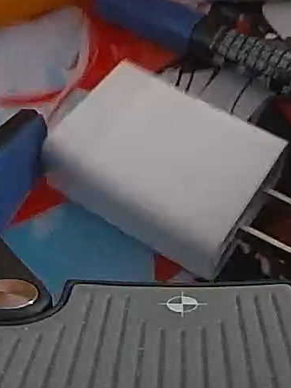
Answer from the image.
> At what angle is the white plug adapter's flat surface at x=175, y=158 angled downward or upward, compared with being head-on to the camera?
Upward by 28°.
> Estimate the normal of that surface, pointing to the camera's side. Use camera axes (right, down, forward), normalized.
[-0.01, -0.42, -0.91]
